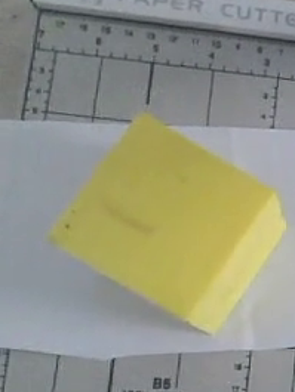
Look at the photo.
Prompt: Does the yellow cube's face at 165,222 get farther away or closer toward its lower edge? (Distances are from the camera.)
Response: closer

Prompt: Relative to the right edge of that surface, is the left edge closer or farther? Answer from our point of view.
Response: farther

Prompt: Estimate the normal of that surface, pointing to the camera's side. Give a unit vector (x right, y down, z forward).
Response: x=-0.27, y=-0.28, z=-0.92

